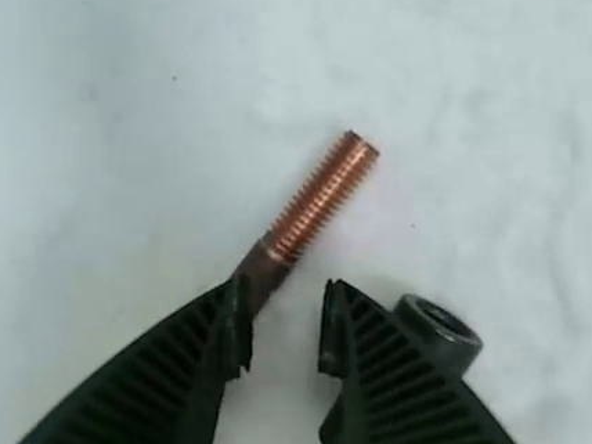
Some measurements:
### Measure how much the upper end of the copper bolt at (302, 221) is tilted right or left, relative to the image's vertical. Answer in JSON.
{"direction": "right", "degrees": 39}

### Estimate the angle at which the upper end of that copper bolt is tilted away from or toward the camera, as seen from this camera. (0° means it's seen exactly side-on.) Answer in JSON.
{"direction": "toward", "degrees": 18}

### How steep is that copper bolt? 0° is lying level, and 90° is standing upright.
2 degrees.

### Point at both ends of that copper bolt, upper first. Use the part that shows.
(366, 141) and (238, 301)

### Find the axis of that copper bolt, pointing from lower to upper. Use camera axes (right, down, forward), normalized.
(0.59, -0.74, -0.30)

